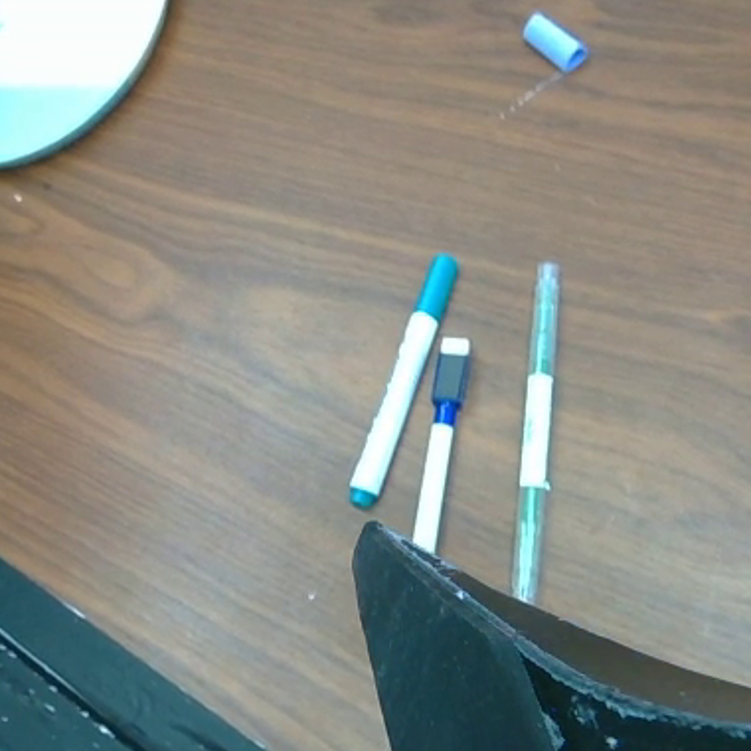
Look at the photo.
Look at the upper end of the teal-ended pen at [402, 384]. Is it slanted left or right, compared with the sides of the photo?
right
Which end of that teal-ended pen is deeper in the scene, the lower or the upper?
upper
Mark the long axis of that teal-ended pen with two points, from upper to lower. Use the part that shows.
[448, 254] and [359, 507]
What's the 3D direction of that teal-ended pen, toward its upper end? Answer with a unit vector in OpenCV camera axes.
(0.31, -0.92, 0.26)
